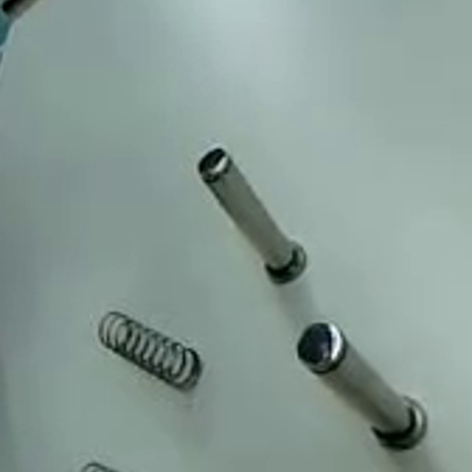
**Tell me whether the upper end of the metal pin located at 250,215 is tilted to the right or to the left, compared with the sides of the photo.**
left

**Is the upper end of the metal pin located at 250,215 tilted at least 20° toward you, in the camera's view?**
yep

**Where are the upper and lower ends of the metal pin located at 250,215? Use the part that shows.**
206,152 and 297,276

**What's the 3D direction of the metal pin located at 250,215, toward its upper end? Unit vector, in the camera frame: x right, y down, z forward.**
(-0.49, -0.57, -0.66)

